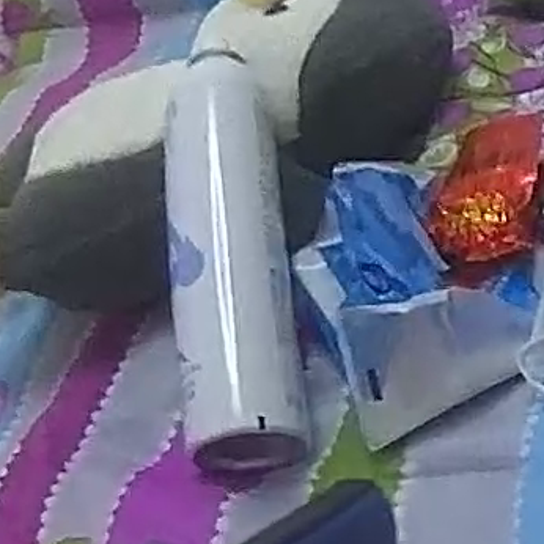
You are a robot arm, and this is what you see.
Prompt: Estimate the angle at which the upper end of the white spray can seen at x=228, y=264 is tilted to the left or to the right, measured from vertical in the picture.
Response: Left by 6°

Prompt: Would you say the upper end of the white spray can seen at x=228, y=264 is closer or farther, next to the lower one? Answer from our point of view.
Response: Farther

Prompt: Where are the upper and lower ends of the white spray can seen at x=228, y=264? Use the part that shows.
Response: x=212, y=49 and x=255, y=478

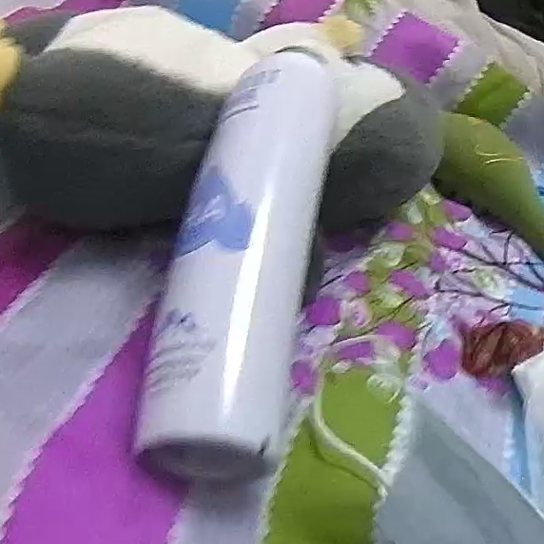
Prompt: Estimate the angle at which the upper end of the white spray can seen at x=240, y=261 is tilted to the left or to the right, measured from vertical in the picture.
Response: Right by 13°

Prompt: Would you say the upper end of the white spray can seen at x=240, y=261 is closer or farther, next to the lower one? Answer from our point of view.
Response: Farther

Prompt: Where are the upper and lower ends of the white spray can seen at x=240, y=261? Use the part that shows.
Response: x=303, y=49 and x=205, y=481

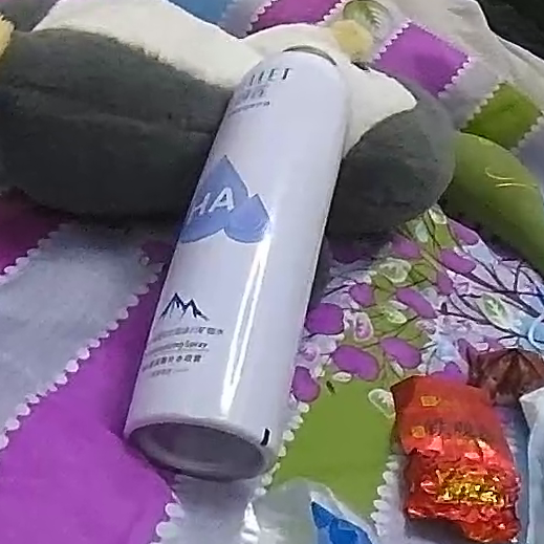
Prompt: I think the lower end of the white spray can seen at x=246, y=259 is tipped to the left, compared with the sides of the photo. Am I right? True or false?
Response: True

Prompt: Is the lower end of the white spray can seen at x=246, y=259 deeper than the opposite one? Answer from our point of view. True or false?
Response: False

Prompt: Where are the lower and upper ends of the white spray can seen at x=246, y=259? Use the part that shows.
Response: x=201, y=477 and x=306, y=48

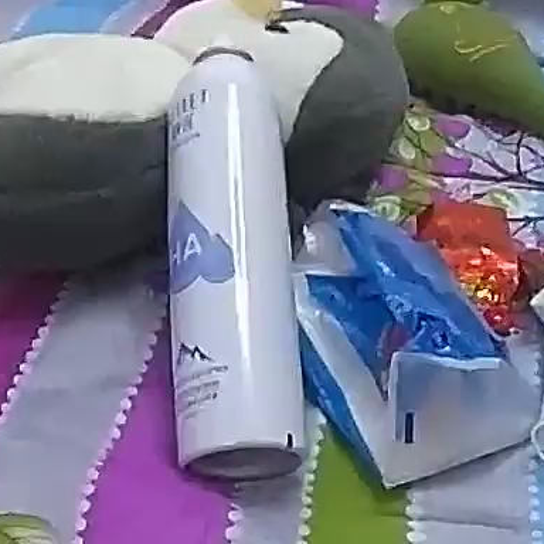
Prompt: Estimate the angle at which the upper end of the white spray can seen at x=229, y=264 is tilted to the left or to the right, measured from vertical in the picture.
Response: Left by 4°

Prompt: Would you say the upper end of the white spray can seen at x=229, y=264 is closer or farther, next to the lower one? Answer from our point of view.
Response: Farther

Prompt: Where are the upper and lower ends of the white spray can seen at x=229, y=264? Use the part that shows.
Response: x=220, y=48 and x=248, y=480

